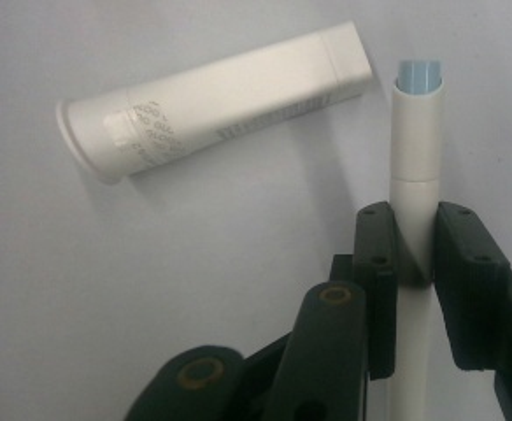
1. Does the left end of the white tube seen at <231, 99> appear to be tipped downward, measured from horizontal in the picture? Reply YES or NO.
YES
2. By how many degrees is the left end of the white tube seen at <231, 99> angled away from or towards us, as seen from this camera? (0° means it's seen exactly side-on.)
1° away
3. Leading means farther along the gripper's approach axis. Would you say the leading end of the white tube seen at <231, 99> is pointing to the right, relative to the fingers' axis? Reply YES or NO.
YES
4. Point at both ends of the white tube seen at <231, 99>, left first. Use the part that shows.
<75, 156> and <364, 50>
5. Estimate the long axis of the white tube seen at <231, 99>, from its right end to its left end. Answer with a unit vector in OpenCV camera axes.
(-0.91, 0.41, 0.08)
